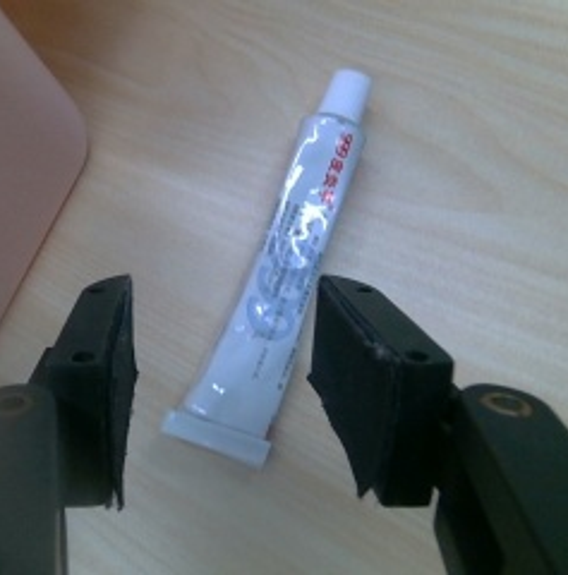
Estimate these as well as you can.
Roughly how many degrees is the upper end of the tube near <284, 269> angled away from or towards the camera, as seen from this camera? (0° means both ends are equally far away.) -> Away from the camera by 2 deg
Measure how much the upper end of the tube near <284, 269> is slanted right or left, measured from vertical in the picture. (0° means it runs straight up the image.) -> Right by 19 deg
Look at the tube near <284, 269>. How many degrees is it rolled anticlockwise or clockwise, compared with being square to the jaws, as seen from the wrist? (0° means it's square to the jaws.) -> Clockwise by 19 deg
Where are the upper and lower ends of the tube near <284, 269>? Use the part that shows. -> <353, 70> and <219, 455>
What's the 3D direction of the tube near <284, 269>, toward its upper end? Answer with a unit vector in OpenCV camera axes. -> (0.32, -0.95, 0.00)
